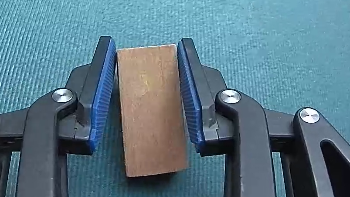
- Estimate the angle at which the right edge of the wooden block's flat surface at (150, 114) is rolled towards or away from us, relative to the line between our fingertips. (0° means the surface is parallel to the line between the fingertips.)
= 5 degrees away
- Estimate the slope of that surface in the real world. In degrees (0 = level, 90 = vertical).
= 10 degrees
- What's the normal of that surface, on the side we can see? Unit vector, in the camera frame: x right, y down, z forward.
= (0.20, -0.05, -0.98)
